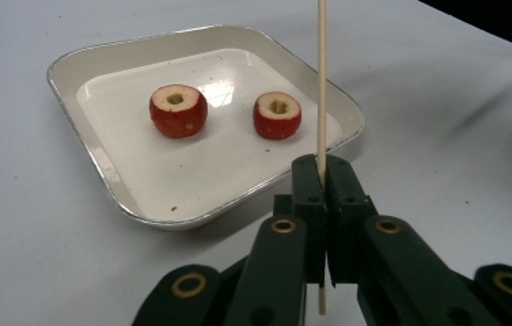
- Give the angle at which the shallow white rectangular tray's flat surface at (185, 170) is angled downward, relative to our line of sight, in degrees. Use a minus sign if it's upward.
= -40
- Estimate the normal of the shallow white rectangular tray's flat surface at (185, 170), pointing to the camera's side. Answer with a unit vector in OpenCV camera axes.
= (0.08, -0.66, -0.75)
